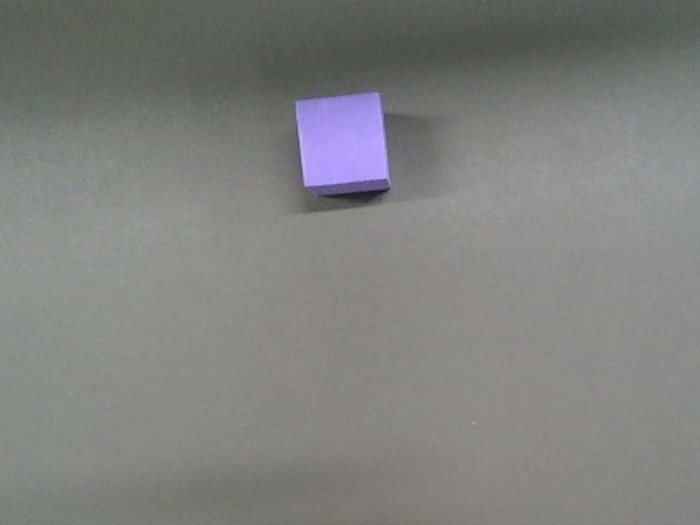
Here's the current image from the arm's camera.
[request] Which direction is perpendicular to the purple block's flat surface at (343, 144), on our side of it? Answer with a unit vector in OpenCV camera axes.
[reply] x=-0.04, y=0.00, z=-1.00
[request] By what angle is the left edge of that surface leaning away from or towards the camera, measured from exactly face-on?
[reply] 3 degrees away from the camera
